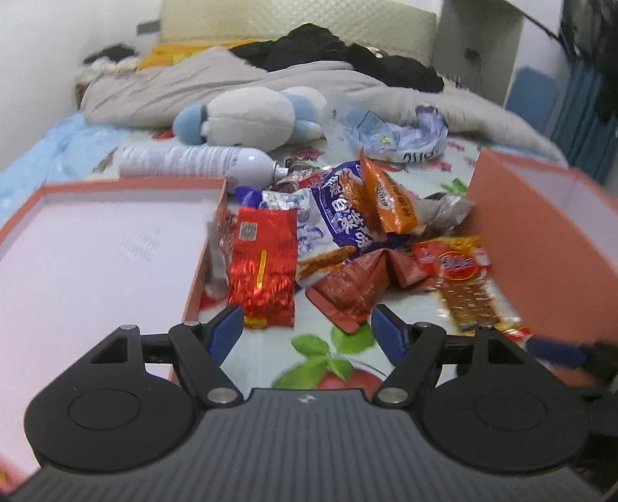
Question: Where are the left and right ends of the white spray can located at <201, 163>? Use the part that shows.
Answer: <116, 157> and <287, 172>

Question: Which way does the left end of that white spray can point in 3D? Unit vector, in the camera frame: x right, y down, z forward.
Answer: x=-0.99, y=-0.14, z=-0.05

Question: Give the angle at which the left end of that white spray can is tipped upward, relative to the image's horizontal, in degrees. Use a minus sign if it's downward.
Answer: 5

